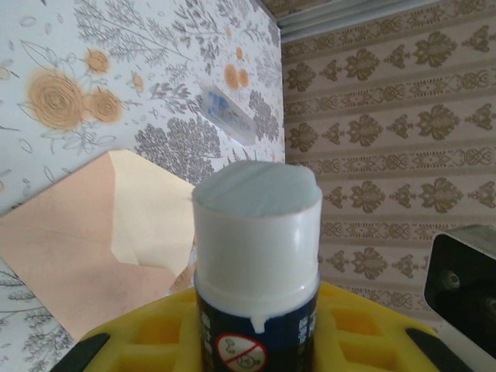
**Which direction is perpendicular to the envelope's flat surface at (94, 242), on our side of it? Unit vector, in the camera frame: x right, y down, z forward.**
x=0.88, y=-0.05, z=-0.47

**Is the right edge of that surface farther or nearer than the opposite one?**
Farther.

